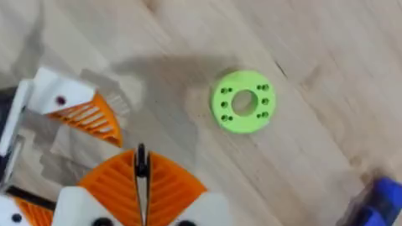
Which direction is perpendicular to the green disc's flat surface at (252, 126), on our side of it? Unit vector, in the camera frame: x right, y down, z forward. (0.18, 0.13, -0.97)
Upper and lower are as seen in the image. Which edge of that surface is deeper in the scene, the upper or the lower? the lower edge
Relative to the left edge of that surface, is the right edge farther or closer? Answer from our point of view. farther
